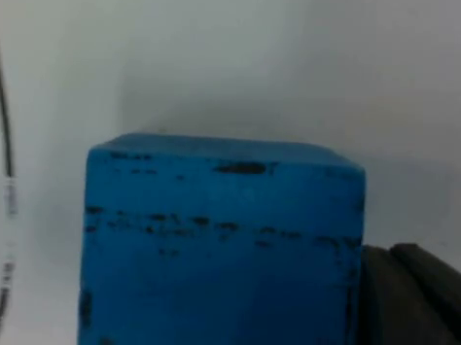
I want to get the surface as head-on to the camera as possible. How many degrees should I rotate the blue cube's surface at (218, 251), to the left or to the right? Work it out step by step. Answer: Normal (right, down, forward): x=-0.01, y=0.08, z=-1.00
Result: turn it to the right by 2°
